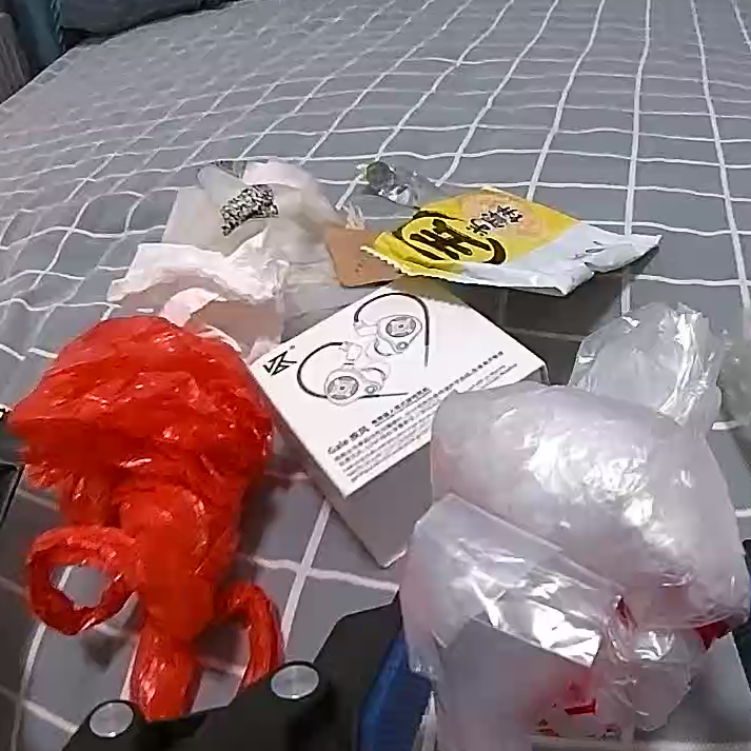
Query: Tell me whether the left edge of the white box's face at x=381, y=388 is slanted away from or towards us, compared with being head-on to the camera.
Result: away
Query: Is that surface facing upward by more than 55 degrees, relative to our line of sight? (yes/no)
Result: no
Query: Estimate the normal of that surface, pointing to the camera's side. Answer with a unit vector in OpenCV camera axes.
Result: (-0.24, -0.70, -0.67)
